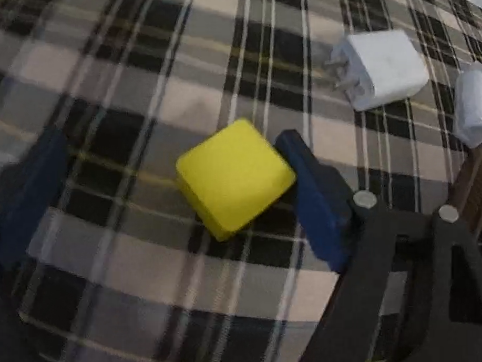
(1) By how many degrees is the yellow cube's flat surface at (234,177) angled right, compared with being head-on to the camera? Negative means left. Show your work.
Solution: Normal (right, down, forward): (0.16, -0.26, -0.95)
Result: 9
